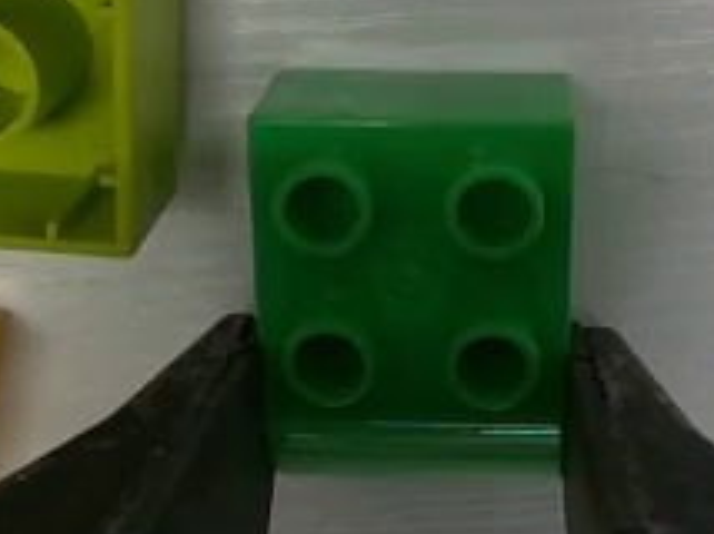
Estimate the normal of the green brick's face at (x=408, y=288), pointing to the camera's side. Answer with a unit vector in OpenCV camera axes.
(-0.11, 0.38, -0.92)
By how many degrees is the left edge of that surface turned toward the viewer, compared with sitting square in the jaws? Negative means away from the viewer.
-1
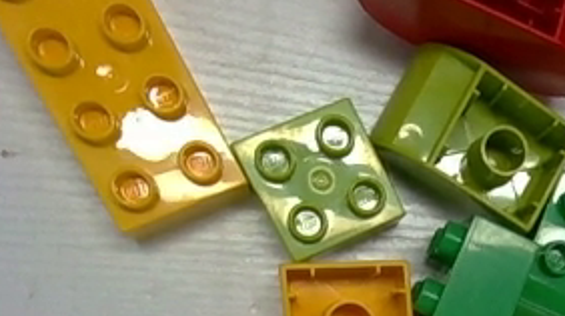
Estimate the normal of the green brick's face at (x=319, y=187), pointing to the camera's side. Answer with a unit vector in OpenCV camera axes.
(-0.04, -0.19, -0.98)
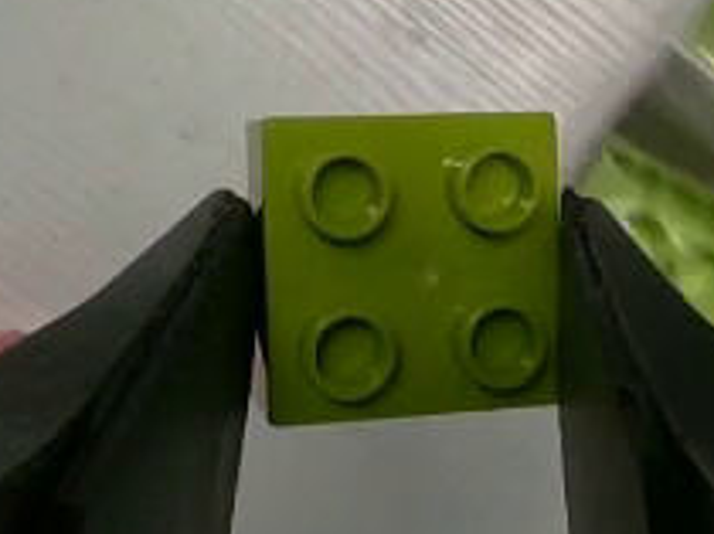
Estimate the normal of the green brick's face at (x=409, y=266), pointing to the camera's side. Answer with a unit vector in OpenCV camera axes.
(0.10, 0.08, -0.99)
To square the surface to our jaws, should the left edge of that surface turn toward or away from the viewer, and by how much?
turn it away from the viewer by 10°
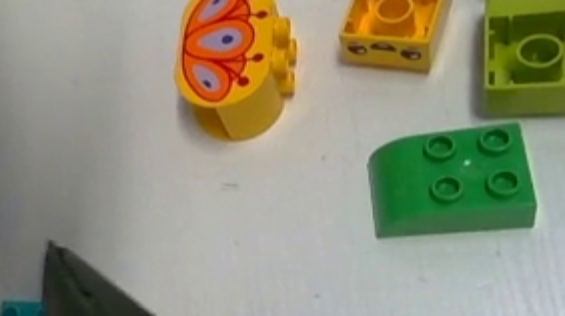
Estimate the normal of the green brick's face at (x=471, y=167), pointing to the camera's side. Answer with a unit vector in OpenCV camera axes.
(-0.20, -0.43, -0.88)
